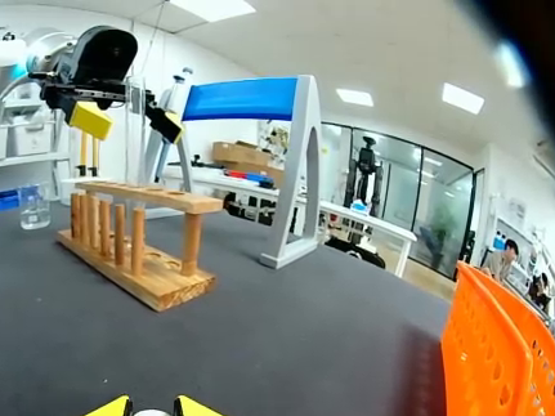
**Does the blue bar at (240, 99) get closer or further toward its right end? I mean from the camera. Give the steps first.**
Ends: right (300, 99); left (180, 106)
Axis, left to right (right, down, forward): x=0.88, y=0.19, z=-0.43
Result: Closer.

